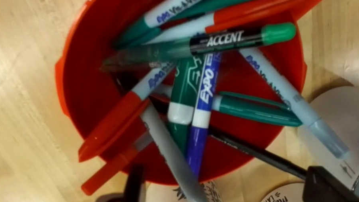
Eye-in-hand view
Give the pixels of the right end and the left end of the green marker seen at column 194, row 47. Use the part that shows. column 295, row 29 and column 100, row 62
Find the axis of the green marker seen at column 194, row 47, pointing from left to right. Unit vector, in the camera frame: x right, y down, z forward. (0.83, -0.04, -0.55)
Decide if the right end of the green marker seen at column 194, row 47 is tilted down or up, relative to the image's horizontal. Up.
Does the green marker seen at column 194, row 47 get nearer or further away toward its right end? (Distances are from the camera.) Nearer.
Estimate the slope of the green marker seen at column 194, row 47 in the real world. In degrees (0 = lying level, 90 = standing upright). 34 degrees.
